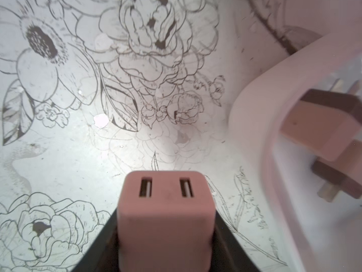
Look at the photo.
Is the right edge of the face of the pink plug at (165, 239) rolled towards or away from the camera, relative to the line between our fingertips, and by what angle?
3° away
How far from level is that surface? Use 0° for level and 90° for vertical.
5°
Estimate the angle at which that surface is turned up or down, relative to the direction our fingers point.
13° up
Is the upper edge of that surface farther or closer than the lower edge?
closer
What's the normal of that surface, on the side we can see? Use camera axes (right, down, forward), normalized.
x=0.14, y=0.32, z=-0.94
